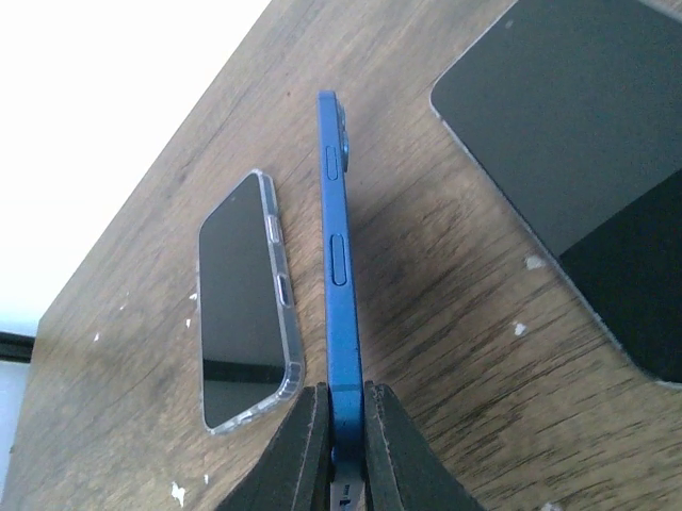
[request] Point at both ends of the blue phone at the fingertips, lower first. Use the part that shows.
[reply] (352, 510) and (329, 91)
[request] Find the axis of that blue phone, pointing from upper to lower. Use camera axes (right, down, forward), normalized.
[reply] [0.05, 0.78, -0.62]
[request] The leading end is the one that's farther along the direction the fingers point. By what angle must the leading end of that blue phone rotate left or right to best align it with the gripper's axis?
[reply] Turn it 3 degrees right.
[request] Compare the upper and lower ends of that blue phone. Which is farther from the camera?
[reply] Upper.
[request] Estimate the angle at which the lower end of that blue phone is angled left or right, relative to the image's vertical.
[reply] 3 degrees right.
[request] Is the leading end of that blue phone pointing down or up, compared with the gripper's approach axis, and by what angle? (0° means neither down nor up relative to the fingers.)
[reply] 27 degrees up.
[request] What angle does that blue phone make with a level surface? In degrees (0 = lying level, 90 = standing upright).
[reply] 7 degrees.
